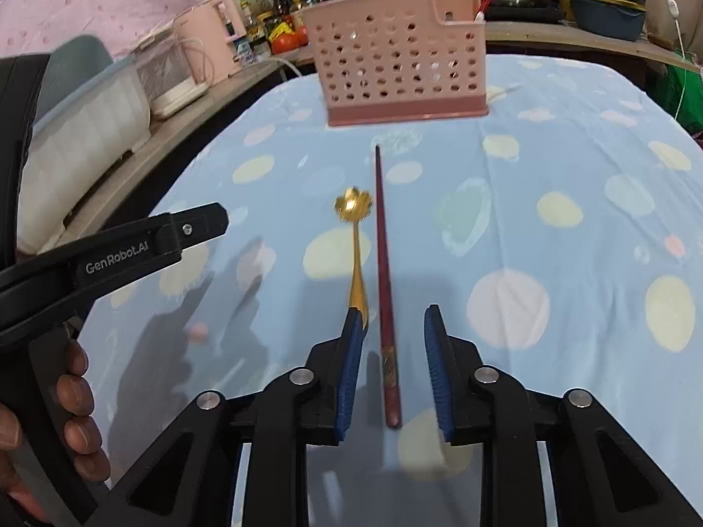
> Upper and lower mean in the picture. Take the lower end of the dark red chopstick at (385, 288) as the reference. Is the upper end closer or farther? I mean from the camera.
Farther
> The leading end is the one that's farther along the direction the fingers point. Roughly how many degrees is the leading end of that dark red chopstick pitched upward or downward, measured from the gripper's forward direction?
Upward by 31 degrees
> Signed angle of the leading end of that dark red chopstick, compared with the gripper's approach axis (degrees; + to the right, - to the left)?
-5
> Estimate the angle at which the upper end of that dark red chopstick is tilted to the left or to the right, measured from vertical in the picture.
To the left by 3 degrees
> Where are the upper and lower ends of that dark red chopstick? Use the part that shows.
(377, 145) and (394, 429)
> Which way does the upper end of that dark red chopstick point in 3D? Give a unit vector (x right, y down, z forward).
[0.02, -0.77, 0.64]
